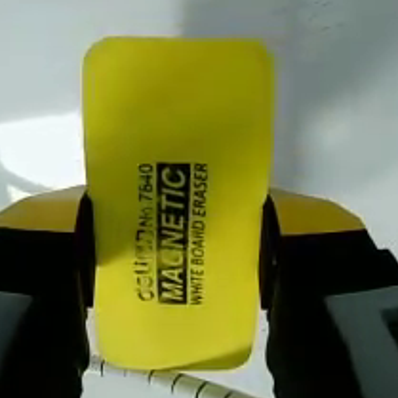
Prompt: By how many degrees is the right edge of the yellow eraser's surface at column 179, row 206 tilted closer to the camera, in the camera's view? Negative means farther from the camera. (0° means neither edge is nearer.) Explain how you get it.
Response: Normal (right, down, forward): [0.05, 0.32, -0.94]
Result: 0

